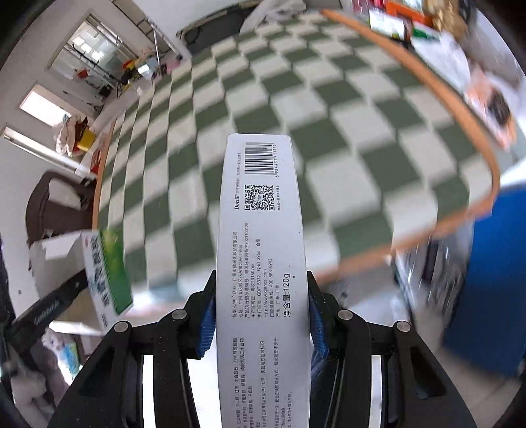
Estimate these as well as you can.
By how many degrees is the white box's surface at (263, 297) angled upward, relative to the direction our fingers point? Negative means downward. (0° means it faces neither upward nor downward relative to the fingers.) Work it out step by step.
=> Normal (right, down, forward): [0.05, -0.44, -0.89]
Fingers: [-0.01, -0.21, 0.98]
Result: 38
